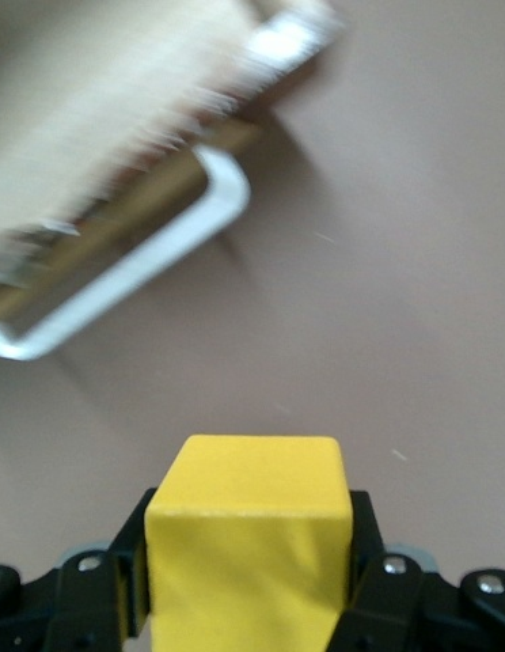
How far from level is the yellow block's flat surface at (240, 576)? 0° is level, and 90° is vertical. 5 degrees
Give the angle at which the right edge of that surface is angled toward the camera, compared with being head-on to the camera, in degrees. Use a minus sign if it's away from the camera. 5
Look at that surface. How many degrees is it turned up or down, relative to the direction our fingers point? down by 1 degree
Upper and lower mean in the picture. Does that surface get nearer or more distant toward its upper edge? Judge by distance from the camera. nearer
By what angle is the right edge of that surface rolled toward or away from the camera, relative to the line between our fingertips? away from the camera by 1 degree
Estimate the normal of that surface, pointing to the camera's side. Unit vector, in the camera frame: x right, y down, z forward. [-0.06, 0.13, -0.99]
